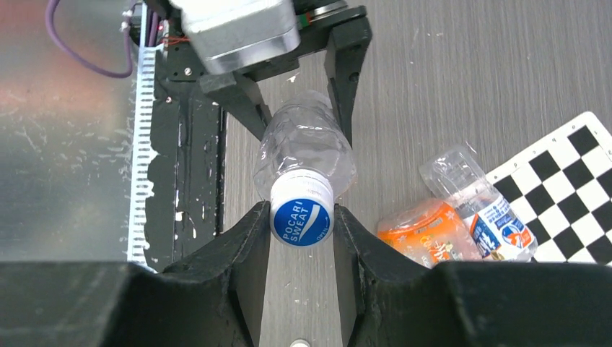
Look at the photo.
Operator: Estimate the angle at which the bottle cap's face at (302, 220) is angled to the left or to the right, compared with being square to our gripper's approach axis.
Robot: 3 deg to the right
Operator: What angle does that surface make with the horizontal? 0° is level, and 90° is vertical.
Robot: 30 deg
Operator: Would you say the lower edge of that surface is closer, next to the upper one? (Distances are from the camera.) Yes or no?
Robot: no
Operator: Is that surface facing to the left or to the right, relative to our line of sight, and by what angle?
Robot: 2 deg to the right
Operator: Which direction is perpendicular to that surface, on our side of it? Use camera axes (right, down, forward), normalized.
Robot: (0.04, 0.40, -0.91)
